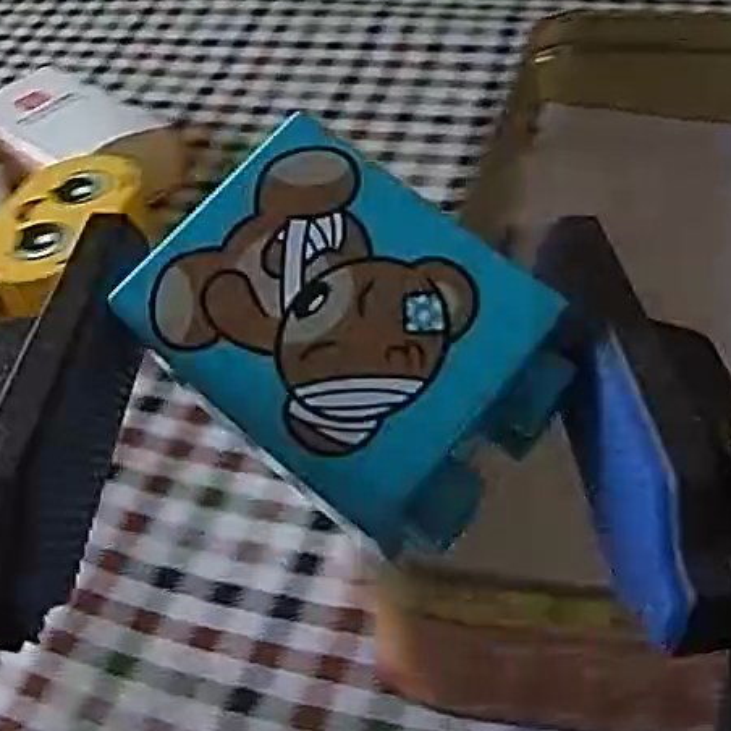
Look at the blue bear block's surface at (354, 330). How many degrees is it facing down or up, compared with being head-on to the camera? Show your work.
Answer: Normal (right, down, forward): x=-0.08, y=-0.26, z=-0.96
Result: 17° up.
